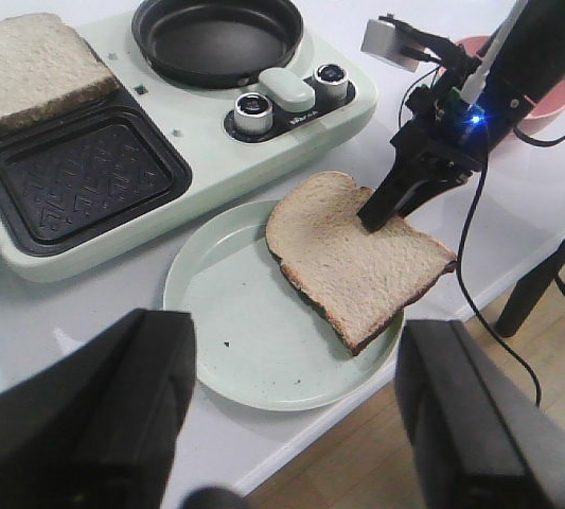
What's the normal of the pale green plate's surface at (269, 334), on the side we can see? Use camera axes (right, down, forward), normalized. x=0.02, y=-0.55, z=-0.83
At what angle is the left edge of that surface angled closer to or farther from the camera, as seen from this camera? 0 deg
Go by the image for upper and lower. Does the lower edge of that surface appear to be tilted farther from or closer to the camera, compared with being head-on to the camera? closer
